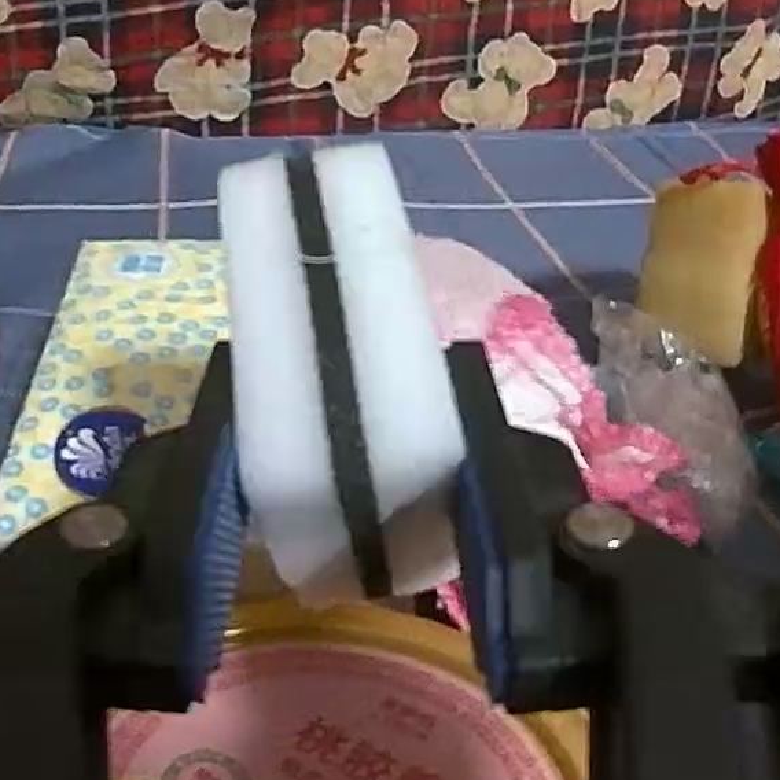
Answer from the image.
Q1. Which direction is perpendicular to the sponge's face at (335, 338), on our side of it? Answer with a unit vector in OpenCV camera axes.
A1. (-0.03, -0.50, -0.86)

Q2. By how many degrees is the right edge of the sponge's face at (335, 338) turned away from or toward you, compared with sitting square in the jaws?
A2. toward by 5 deg

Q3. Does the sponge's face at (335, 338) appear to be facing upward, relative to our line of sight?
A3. yes

